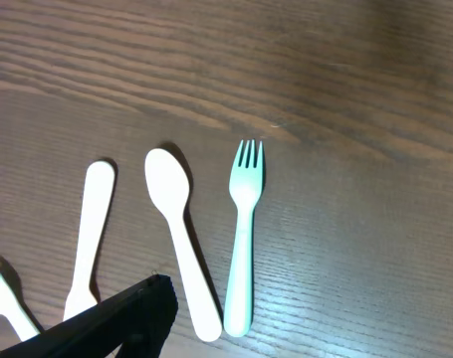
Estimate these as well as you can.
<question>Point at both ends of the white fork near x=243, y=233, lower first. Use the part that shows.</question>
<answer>x=237, y=336 and x=249, y=140</answer>
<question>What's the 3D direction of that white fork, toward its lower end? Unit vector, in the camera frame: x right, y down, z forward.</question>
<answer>(-0.06, 1.00, 0.06)</answer>
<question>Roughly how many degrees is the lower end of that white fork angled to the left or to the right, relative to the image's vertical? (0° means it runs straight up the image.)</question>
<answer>4° left.</answer>
